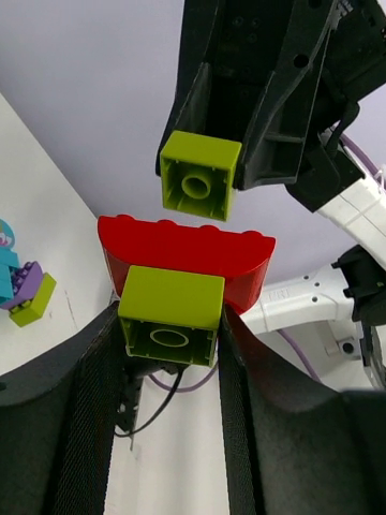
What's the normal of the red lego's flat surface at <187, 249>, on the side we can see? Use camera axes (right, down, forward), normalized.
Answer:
x=0.04, y=-0.52, z=-0.85
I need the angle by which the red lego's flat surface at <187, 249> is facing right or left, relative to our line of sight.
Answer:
2° right
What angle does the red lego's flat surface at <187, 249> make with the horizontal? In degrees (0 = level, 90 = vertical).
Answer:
62°
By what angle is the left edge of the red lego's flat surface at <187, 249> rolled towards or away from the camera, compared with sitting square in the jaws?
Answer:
1° towards the camera
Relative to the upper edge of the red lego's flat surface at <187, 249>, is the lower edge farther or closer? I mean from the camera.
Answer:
Closer
